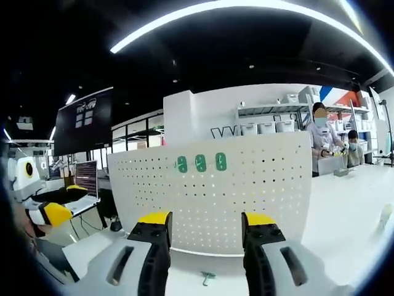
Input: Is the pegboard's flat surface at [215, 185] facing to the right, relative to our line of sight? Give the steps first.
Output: Normal (right, down, forward): (-0.32, 0.00, -0.95)
Result: no
